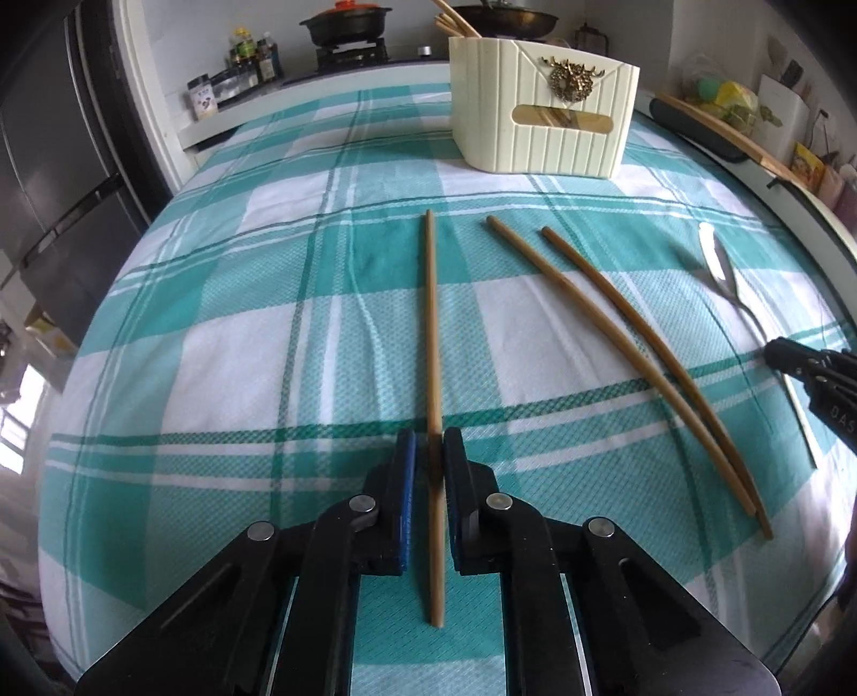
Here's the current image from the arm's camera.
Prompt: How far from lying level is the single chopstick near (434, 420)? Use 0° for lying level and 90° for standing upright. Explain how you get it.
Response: Ends: upper (428, 210); lower (438, 627)
Axis, lower to upper (right, down, forward): [-0.01, -0.80, 0.60]
Up: [-0.05, -0.57, -0.82]
Result: 2 degrees.

